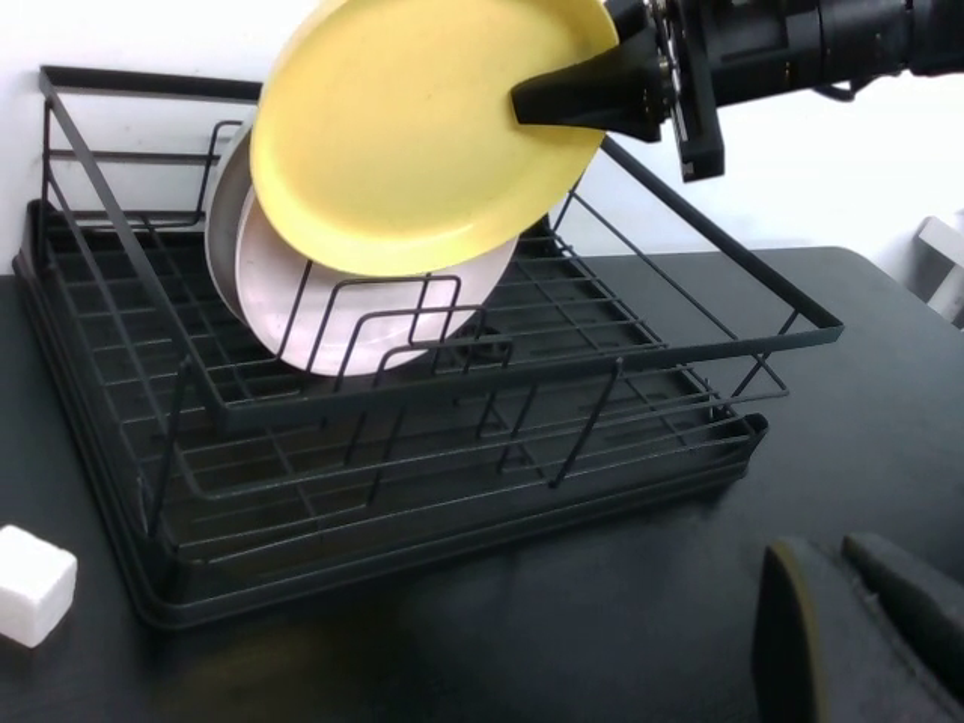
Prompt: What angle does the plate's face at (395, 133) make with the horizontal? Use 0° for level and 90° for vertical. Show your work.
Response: Normal (right, down, forward): x=0.36, y=0.76, z=-0.54
Up: x=0.34, y=-0.76, z=-0.55
Result: 81 deg.

